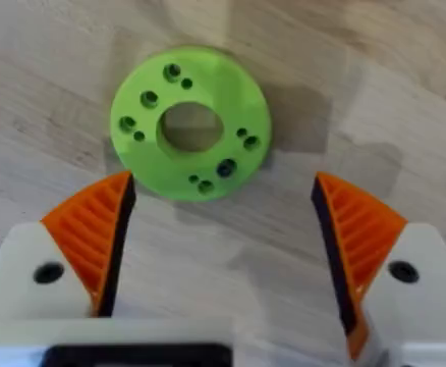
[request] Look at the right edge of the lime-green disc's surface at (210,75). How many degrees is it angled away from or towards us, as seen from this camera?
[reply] towards us by 2 degrees
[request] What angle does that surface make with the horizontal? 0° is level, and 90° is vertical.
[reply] 0 degrees
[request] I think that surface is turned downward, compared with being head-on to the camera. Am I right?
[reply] yes
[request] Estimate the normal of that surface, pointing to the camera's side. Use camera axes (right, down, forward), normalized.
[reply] [0.00, 0.49, -0.87]
